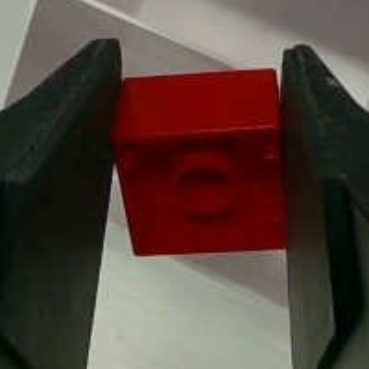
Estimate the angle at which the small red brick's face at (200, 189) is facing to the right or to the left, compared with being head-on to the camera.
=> 5° left.
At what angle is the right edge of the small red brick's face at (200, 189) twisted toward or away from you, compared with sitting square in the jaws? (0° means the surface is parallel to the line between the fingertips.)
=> 2° toward.
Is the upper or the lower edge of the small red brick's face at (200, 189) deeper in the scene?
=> Lower.
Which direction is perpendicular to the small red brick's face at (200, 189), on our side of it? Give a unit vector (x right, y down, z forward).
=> [-0.09, 0.58, -0.81]
